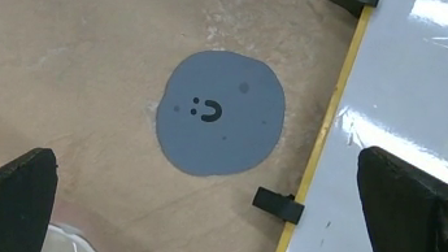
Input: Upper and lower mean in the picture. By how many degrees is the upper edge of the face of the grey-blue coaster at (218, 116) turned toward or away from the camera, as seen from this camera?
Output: Away from the camera by 1°.
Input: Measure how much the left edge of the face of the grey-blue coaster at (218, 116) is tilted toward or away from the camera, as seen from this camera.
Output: Toward the camera by 13°.
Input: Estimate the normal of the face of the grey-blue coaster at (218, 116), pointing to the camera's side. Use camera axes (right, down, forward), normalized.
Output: x=0.23, y=0.00, z=-0.97
